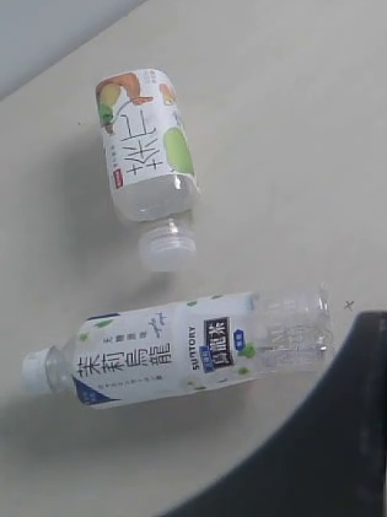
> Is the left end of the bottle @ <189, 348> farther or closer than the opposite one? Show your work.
Ends: left <23, 380>; right <329, 322>
Axis, right to left (right, down, forward): (-0.96, 0.16, 0.24)
Result: farther
